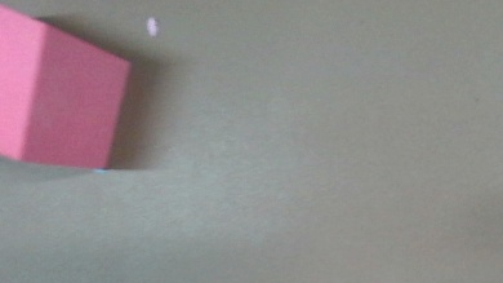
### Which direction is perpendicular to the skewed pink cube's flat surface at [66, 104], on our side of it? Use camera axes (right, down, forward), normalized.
x=0.89, y=0.29, z=-0.34

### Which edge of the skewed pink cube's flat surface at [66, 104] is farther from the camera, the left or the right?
The right edge

